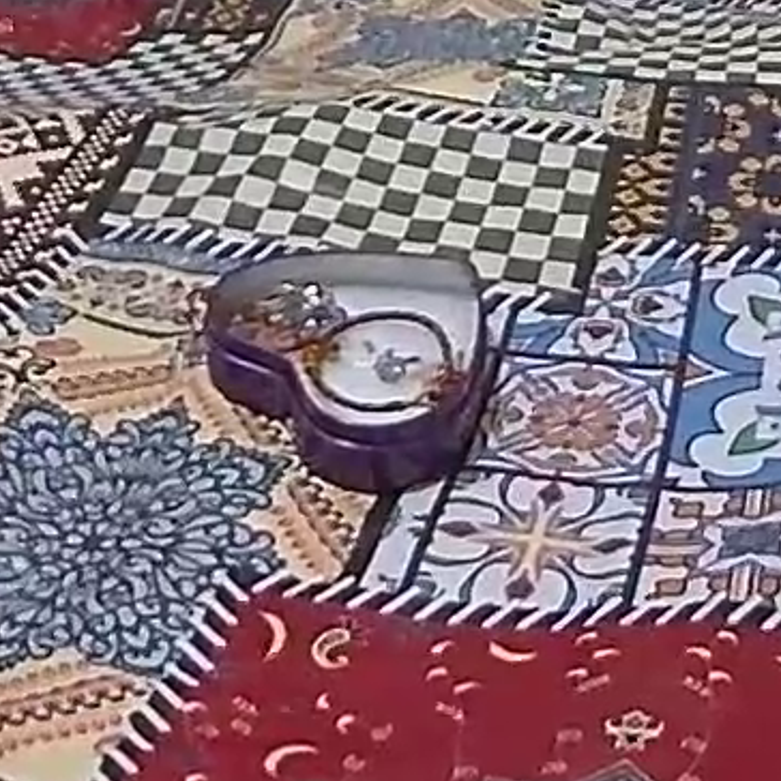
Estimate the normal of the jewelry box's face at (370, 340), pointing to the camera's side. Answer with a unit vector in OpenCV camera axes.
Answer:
(-0.02, -0.64, -0.77)
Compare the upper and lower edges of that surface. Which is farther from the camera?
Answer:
The upper edge.
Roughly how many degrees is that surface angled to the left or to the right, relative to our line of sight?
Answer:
To the left by 2°.
